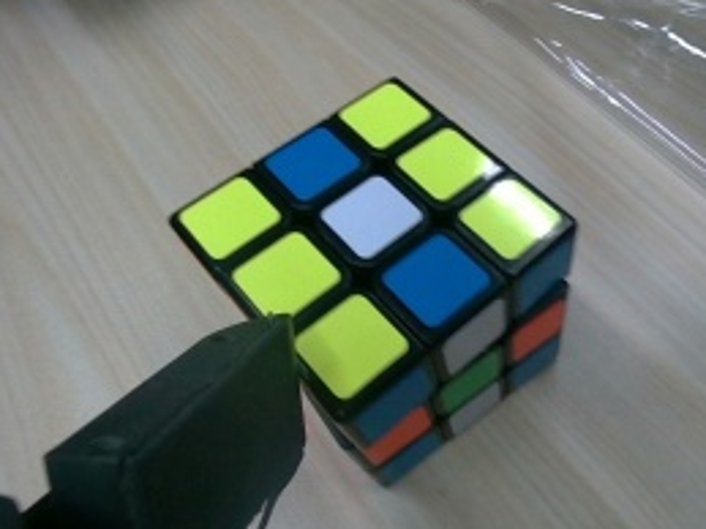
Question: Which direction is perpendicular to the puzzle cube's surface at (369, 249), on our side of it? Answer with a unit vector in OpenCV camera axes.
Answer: (-0.26, -0.49, -0.83)

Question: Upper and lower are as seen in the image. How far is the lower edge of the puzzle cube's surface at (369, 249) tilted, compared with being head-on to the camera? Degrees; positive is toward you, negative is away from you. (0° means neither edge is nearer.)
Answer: 32

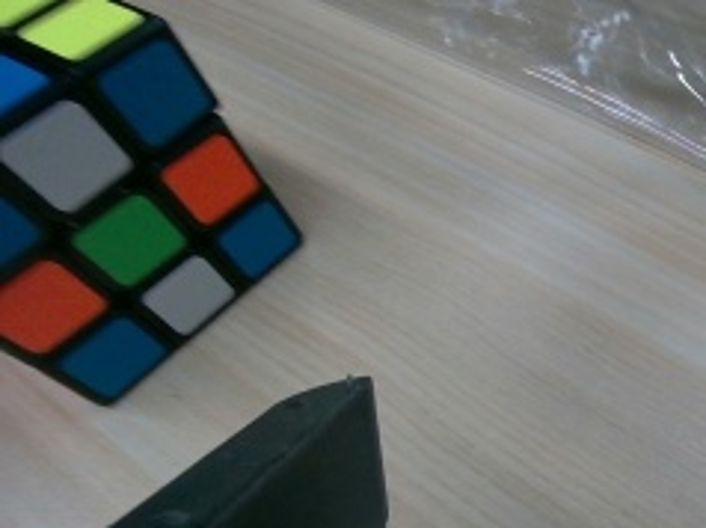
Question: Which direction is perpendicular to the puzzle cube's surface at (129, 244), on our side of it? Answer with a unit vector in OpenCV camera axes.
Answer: (0.65, 0.40, -0.65)

